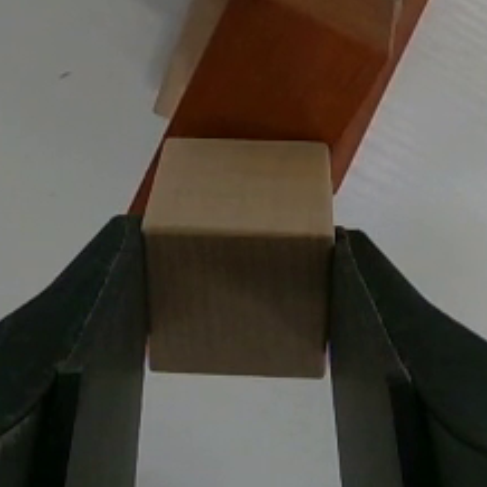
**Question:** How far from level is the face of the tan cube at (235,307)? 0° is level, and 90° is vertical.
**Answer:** 9 degrees

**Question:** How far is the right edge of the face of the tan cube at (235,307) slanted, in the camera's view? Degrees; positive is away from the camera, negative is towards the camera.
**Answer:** -4

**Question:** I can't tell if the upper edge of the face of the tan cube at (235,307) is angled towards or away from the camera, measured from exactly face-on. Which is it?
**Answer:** Towards the camera

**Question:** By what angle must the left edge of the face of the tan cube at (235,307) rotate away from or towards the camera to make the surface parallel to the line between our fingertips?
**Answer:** Turn it towards the camera by 3 degrees

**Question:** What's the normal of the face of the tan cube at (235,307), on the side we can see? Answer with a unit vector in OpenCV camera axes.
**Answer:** [-0.04, 0.56, -0.83]

